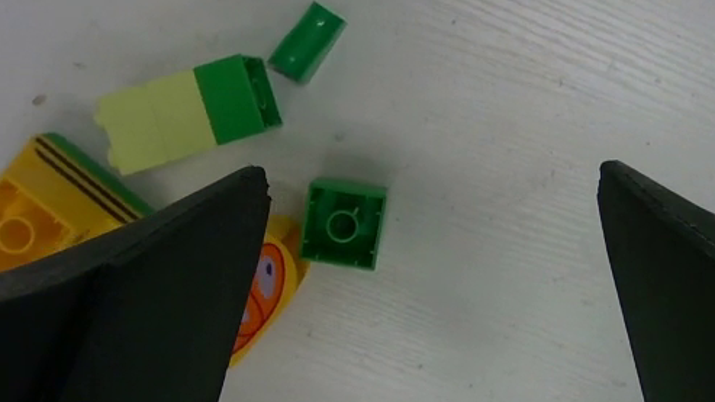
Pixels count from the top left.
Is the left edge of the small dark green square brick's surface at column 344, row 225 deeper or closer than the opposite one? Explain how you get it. Normal (right, down, forward): [-0.14, 0.17, -0.97]
Result: Deeper
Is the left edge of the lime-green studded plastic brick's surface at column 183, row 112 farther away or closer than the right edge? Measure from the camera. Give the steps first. Normal (right, down, forward): [-0.09, 0.20, -0.98]
Result: Farther away
